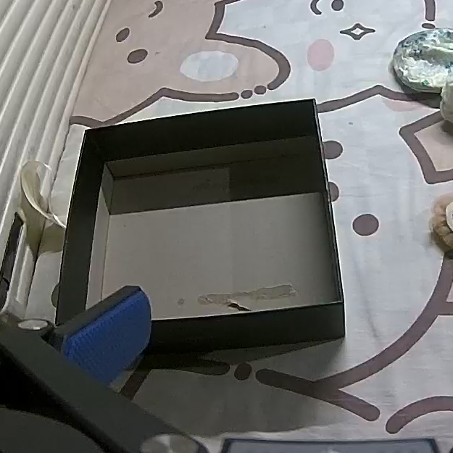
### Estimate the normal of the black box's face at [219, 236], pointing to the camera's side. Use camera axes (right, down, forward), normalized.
(-0.19, -0.49, -0.85)

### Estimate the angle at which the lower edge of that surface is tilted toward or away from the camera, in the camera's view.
29 deg toward.

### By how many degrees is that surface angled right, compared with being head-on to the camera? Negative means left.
-14

